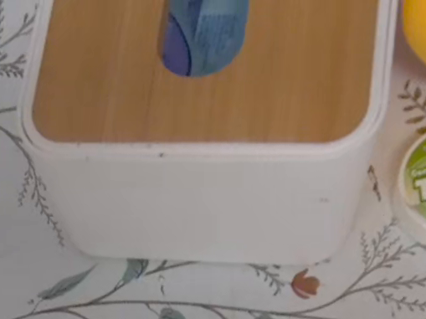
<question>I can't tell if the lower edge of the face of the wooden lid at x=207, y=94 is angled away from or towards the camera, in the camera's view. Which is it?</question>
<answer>Towards the camera</answer>
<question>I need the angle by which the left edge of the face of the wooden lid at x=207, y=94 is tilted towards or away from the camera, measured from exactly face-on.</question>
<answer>Away from the camera by 7°</answer>
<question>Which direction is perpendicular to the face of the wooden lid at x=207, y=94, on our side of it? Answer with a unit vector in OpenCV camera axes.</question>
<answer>(-0.07, -0.64, -0.76)</answer>
